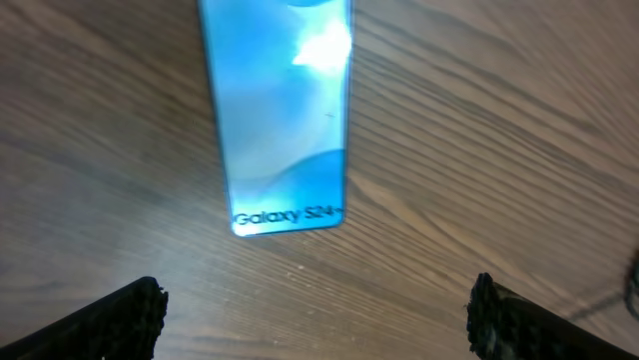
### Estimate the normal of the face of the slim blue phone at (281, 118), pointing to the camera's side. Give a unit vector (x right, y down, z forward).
[0.15, 0.41, -0.90]

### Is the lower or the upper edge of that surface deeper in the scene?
lower

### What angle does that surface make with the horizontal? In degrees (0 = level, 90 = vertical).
0 degrees

